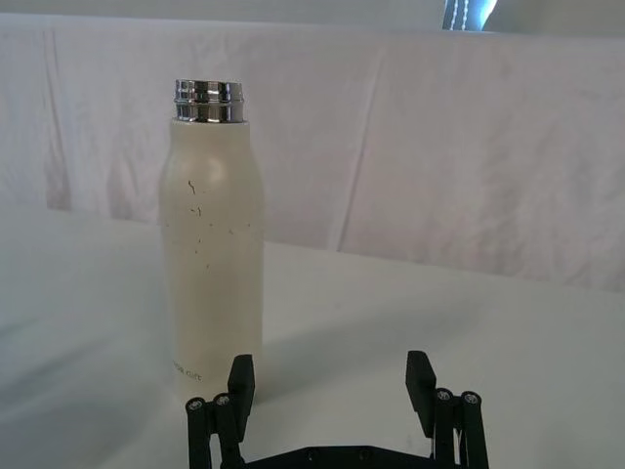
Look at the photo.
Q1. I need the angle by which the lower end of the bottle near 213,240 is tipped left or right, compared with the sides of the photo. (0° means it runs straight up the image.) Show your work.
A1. Ends: lower 217,398; upper 210,80
Result: 1 degree right

